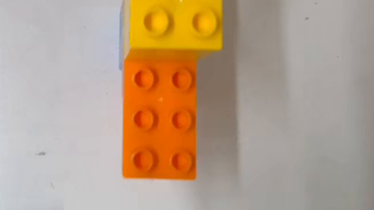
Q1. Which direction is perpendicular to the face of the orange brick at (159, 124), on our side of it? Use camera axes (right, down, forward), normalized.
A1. x=0.24, y=0.05, z=-0.97

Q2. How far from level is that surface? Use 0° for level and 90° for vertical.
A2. 2°

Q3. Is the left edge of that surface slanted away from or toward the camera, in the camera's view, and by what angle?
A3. toward the camera by 10°

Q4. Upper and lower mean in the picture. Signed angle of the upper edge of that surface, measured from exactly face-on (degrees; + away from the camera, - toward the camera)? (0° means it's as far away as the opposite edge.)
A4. -6

